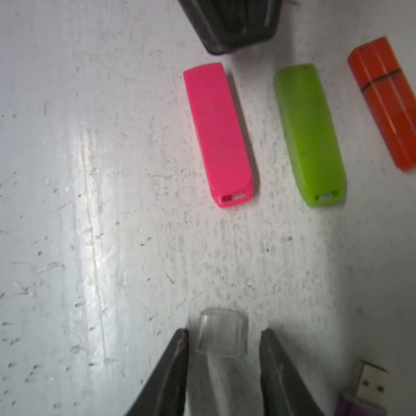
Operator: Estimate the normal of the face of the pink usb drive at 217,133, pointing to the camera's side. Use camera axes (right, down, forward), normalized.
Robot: x=-0.01, y=-0.11, z=-0.99
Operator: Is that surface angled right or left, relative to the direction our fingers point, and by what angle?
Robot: right by 4 deg
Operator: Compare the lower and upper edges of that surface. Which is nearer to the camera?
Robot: lower
